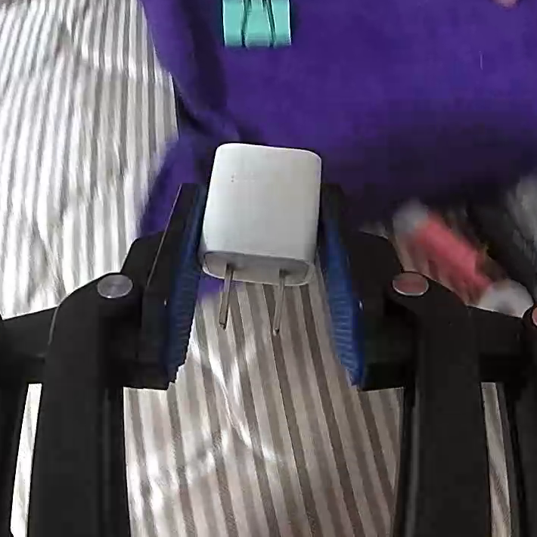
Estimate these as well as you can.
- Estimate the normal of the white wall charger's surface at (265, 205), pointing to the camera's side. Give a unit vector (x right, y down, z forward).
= [0.09, -0.14, -0.99]
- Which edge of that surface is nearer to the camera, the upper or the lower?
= Lower
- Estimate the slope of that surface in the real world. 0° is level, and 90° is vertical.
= 10°
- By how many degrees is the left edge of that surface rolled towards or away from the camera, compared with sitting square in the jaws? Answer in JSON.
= {"direction": "towards", "degrees": 3}
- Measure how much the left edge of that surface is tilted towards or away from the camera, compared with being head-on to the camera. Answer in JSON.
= {"direction": "towards", "degrees": 5}
